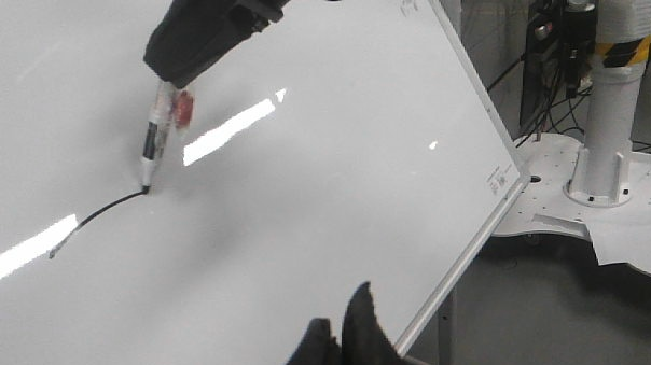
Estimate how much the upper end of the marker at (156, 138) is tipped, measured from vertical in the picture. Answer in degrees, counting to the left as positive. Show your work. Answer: Ends: upper (168, 82); lower (143, 193)
Result: -13
